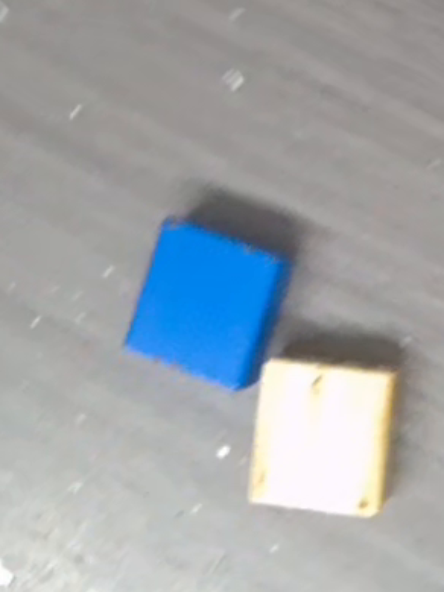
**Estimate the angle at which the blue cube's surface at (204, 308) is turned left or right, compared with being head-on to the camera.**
left by 18°

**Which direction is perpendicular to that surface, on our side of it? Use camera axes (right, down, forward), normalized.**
[-0.30, 0.07, -0.95]

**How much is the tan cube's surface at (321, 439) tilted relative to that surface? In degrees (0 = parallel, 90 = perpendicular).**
2°

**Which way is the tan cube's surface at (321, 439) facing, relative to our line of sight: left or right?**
left

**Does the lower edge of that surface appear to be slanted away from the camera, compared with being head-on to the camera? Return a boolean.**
true

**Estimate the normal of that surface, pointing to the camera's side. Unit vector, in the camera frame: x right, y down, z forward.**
[-0.32, 0.09, -0.94]

